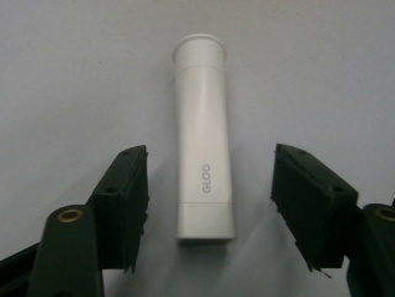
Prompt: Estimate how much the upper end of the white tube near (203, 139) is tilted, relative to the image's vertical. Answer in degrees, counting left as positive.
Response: 2

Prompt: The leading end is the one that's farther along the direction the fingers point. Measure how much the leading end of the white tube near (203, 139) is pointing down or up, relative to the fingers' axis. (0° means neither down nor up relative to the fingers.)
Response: 49 degrees up.

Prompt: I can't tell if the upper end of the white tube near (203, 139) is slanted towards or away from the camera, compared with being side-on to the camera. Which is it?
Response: Away from the camera.

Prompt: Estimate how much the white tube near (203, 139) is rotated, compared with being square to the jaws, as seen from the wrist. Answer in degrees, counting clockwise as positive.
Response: 0

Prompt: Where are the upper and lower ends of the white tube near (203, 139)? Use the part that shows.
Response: (199, 34) and (207, 241)

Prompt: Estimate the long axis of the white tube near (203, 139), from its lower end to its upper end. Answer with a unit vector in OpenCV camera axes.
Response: [-0.03, -0.92, 0.40]

